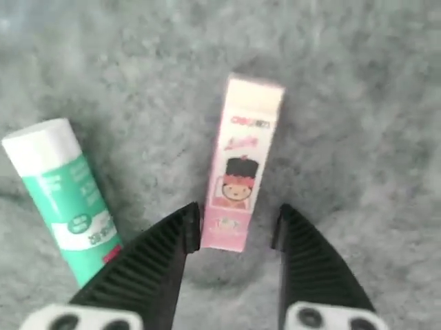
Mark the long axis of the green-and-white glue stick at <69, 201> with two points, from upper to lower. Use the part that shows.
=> <32, 125> and <104, 274>
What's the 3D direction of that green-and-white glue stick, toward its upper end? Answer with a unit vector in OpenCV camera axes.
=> [-0.25, -0.91, -0.34]
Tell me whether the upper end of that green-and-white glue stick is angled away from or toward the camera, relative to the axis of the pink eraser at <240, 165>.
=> Away.
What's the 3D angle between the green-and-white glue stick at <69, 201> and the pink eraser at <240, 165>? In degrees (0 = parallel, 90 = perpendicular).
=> 25 degrees.
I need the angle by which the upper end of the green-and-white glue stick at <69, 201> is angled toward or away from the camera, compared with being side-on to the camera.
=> Toward by 18 degrees.
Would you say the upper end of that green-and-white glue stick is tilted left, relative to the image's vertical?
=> Yes.
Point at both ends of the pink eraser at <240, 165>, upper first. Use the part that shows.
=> <257, 79> and <222, 251>
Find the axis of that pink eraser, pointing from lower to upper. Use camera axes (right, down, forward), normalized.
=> [0.13, -0.83, -0.53]
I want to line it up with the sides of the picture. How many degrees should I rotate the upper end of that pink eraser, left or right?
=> Turn it left by 11 degrees.
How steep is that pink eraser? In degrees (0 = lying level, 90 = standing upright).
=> 9 degrees.
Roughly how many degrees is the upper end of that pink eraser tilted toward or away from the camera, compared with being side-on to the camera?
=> Toward by 35 degrees.
